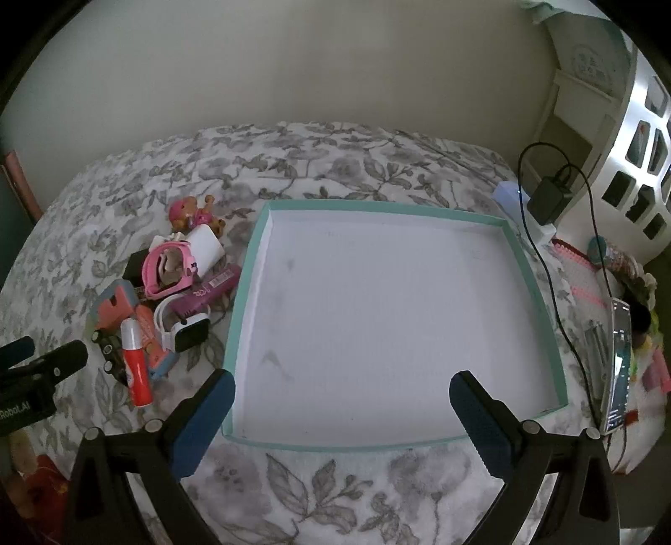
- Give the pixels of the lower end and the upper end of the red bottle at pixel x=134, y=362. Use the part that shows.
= x=143, y=406 and x=130, y=317
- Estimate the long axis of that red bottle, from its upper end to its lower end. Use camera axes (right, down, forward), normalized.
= x=0.05, y=0.99, z=-0.11
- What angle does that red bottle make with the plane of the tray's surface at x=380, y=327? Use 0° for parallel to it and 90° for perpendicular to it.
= 29°.
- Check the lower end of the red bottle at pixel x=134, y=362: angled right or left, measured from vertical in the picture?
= Right.
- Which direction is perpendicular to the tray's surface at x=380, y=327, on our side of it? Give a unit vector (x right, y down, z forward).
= x=0.02, y=-0.58, z=-0.81
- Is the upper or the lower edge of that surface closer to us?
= The lower edge.
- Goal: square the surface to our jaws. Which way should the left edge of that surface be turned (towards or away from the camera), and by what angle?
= Turn it 2° away from the camera.
